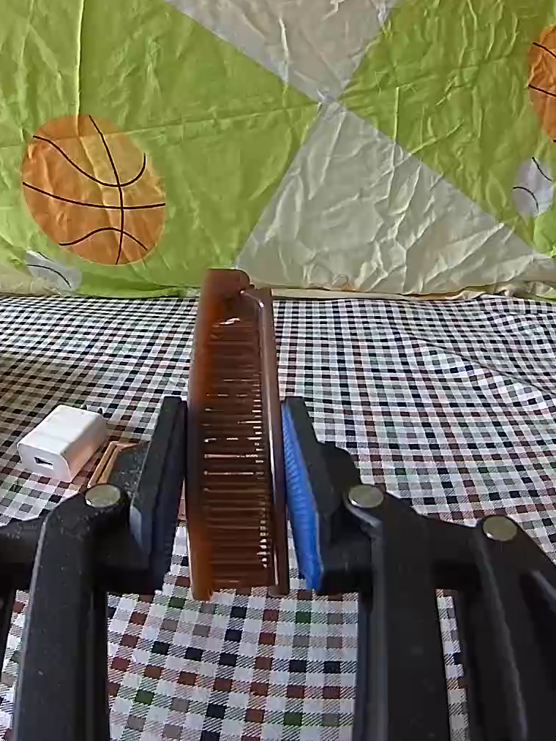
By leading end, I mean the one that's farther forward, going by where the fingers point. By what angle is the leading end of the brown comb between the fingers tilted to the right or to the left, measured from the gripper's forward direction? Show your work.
Ends: upper (232, 268); lower (237, 599)
Axis, lower to upper (right, down, forward): [-0.07, -0.87, 0.49]
Fingers: [-0.10, -0.42, 0.90]
Result: to the left by 1 degree
